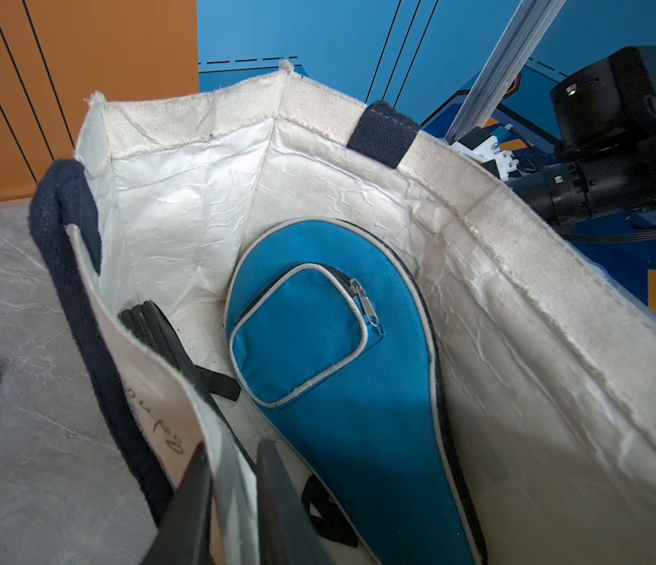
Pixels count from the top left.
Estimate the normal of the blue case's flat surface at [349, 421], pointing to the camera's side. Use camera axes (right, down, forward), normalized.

(-0.43, 0.16, -0.89)

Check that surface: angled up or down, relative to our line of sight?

down

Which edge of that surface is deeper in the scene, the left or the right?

the left edge

